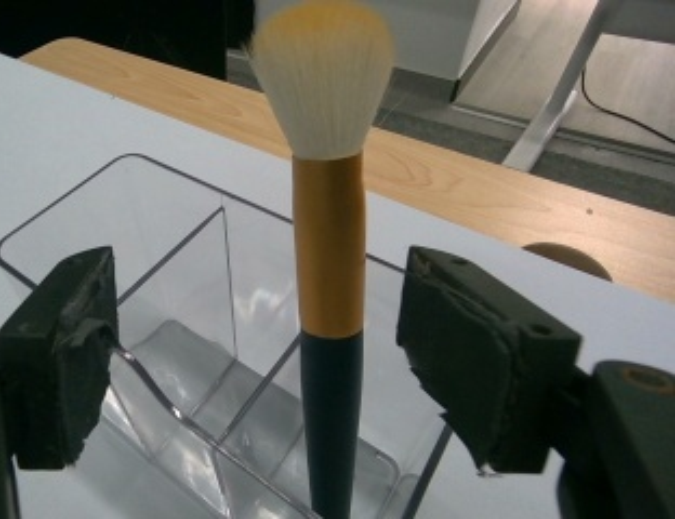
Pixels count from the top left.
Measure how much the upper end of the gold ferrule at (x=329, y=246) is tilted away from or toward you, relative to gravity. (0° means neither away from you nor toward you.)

away by 24 deg

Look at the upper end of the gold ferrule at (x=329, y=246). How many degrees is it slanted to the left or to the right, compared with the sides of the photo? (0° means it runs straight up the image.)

0 deg

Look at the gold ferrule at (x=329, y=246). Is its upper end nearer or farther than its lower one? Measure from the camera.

nearer

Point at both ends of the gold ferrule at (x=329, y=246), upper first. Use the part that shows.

(x=329, y=156) and (x=330, y=336)

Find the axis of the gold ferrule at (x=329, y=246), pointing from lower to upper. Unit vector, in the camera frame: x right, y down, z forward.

[0.00, -0.92, -0.40]

